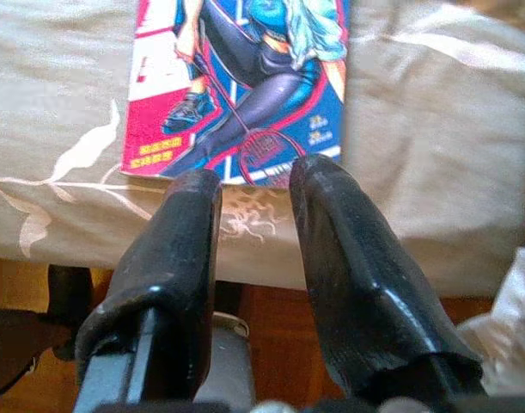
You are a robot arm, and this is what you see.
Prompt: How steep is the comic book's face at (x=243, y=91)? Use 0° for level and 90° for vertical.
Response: 4 degrees

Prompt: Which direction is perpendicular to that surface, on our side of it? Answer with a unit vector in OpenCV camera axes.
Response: [-0.01, -0.02, -1.00]

